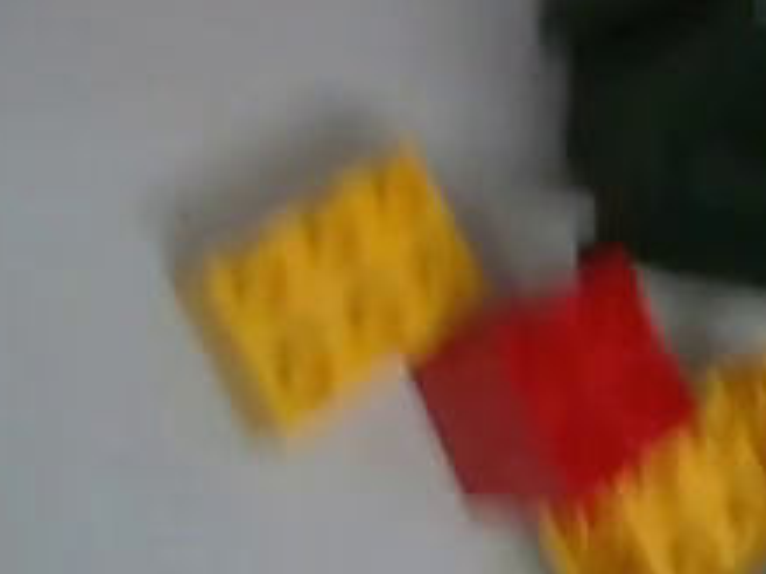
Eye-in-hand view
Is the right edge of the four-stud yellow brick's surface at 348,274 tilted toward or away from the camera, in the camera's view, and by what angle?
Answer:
22° away from the camera
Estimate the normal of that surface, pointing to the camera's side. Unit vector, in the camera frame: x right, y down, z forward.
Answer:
[0.39, -0.11, -0.91]
